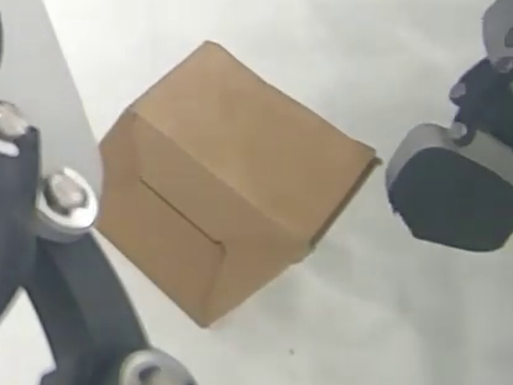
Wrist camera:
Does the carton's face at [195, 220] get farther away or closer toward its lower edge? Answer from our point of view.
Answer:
farther away
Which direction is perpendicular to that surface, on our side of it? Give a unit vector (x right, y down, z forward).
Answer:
x=-0.38, y=0.52, z=-0.76
